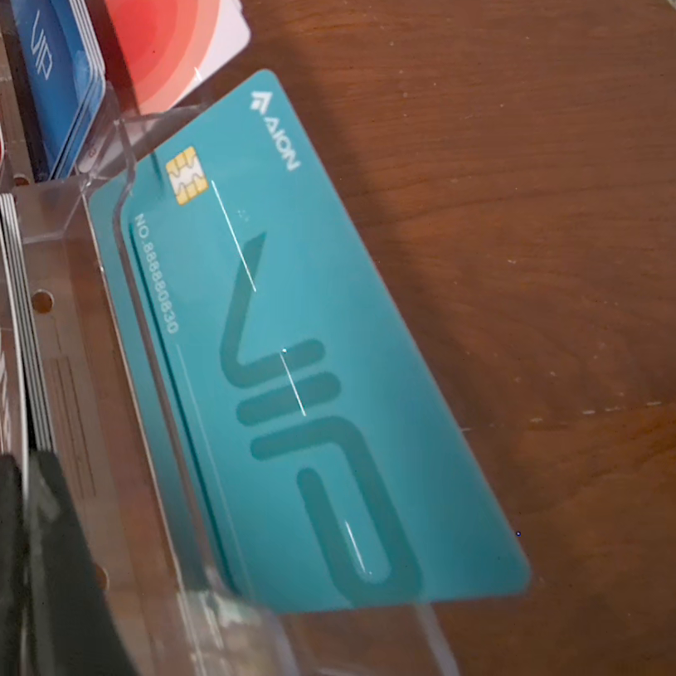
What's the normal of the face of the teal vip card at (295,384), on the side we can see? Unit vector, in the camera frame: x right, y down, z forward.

[-0.38, -0.03, -0.93]

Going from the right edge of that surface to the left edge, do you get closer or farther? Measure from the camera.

farther

